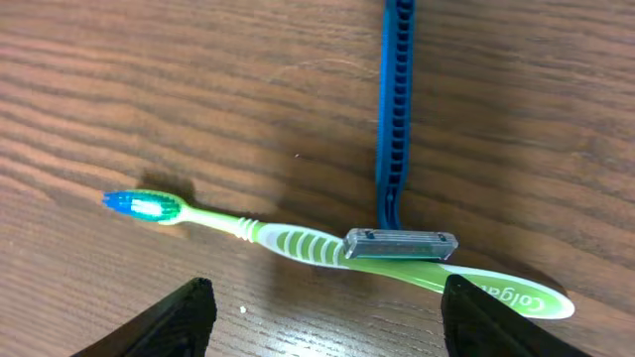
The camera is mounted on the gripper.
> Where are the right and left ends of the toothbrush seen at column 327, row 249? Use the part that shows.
column 574, row 309 and column 104, row 194
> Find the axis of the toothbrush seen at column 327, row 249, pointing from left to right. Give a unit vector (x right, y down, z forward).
(0.96, 0.19, -0.21)
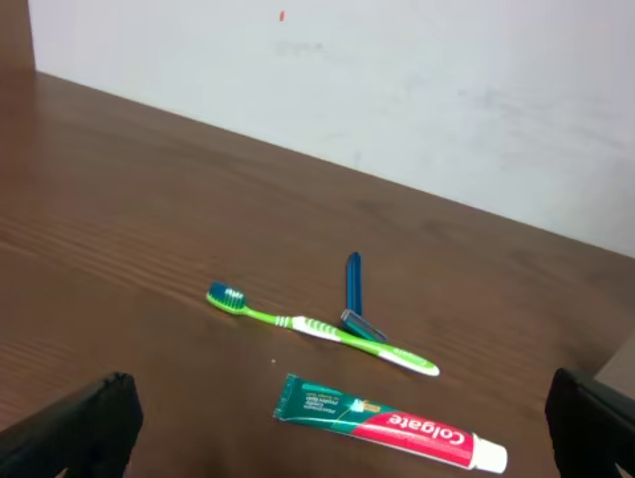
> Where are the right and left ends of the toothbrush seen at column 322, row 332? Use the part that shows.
column 440, row 368 and column 206, row 296
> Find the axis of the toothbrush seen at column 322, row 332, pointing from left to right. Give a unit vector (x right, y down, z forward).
(0.96, 0.28, -0.07)
